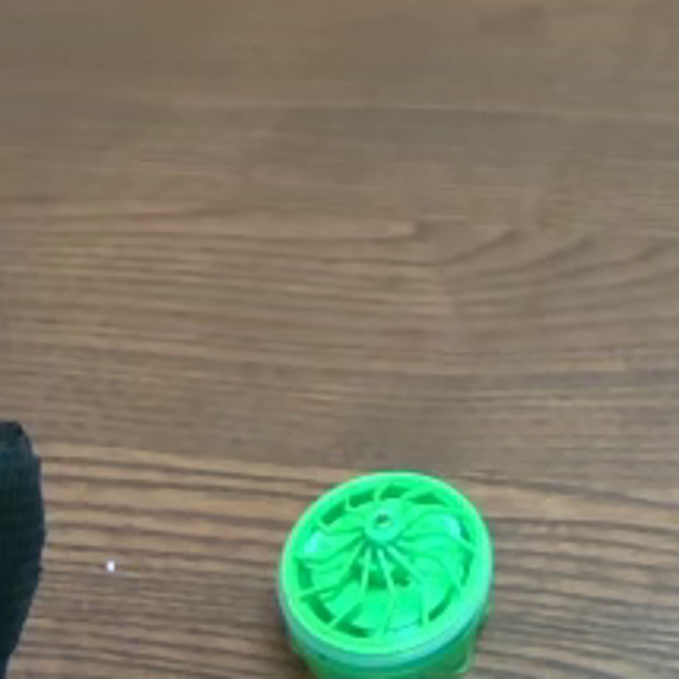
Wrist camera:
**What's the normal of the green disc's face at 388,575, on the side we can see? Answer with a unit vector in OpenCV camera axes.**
x=-0.08, y=-0.71, z=-0.70

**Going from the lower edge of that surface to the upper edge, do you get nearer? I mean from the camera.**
No

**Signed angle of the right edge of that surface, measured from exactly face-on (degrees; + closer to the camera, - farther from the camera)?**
4

